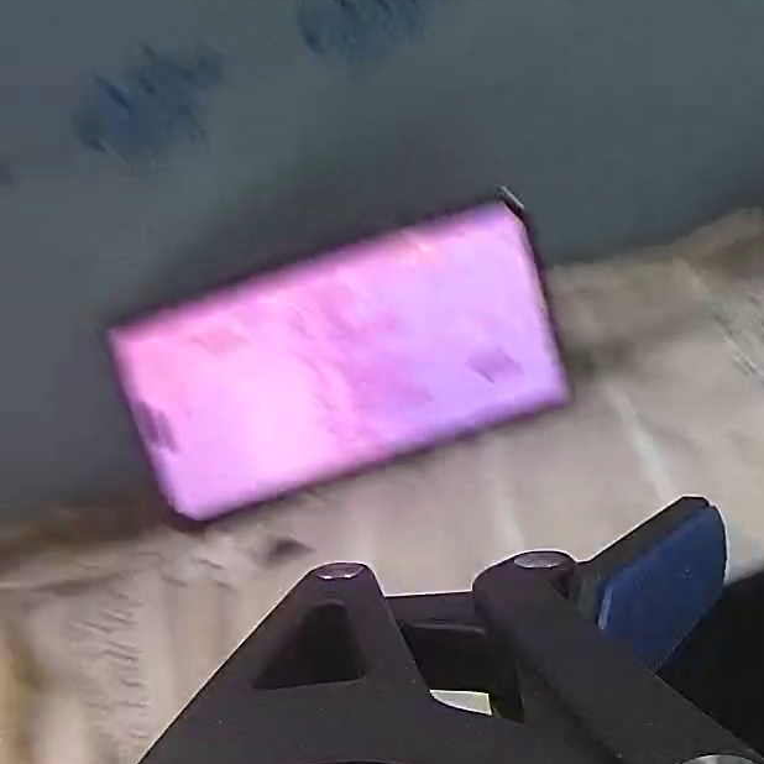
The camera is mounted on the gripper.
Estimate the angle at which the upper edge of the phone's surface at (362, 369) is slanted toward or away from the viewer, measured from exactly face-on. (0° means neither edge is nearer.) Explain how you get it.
Normal (right, down, forward): [-0.08, 0.15, -0.99]
Result: Toward the viewer by 8°
